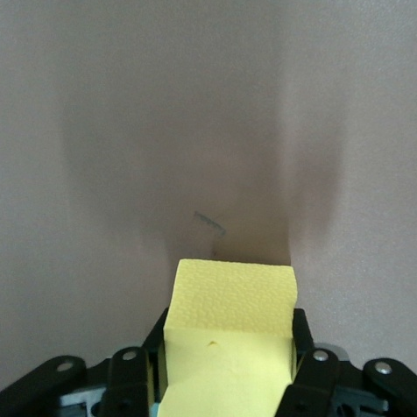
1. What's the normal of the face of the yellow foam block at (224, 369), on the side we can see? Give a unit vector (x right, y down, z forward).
x=-0.16, y=0.24, z=-0.96
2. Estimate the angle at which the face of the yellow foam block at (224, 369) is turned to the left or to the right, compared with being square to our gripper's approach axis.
left by 2°
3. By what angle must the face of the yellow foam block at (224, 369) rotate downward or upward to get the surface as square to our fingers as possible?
turn it up by 9°
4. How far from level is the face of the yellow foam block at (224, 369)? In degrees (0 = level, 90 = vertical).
4°
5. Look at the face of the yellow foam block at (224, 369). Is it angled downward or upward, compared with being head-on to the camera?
down
